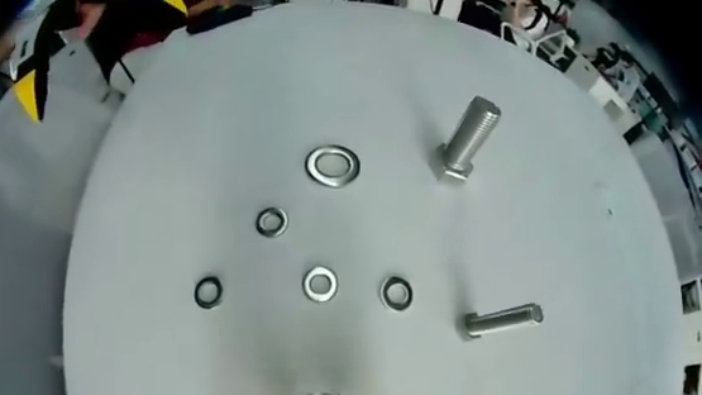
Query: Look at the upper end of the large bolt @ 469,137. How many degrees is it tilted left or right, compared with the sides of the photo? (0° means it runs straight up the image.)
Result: 30° right
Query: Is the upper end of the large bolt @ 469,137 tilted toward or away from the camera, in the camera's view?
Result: toward
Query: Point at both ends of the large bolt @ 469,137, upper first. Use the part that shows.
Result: 489,101 and 447,174
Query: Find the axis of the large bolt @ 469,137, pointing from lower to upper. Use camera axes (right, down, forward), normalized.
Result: [0.11, -0.59, -0.80]
